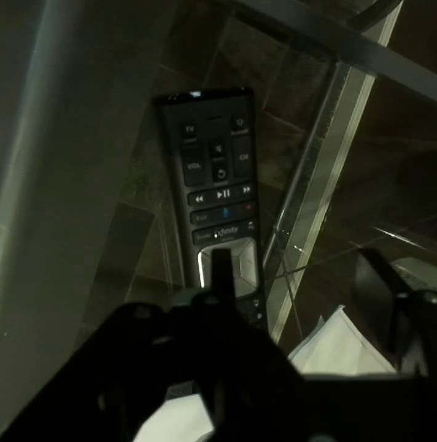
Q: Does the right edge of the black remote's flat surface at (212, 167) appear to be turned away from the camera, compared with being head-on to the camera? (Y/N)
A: Y
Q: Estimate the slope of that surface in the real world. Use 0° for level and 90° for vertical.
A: 6°
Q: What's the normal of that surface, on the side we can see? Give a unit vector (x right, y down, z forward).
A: [0.30, 0.24, -0.92]
